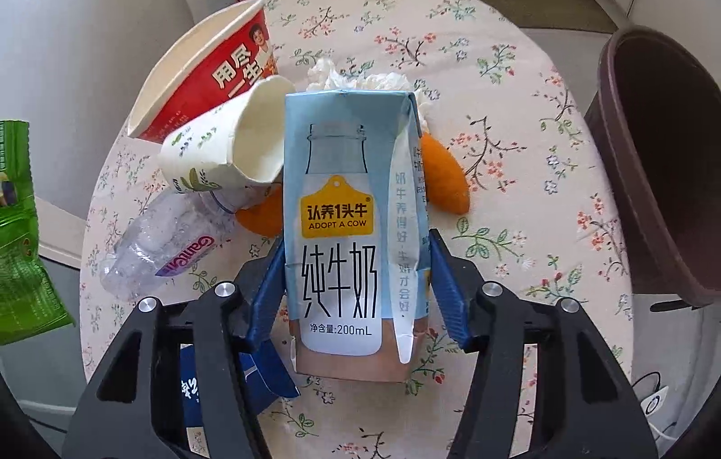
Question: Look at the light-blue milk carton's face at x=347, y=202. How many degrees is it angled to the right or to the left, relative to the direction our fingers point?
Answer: 2° right.

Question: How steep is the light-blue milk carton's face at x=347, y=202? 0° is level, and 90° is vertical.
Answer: 27°.

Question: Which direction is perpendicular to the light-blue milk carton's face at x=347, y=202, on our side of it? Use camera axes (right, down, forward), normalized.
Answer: x=0.04, y=0.17, z=-0.99

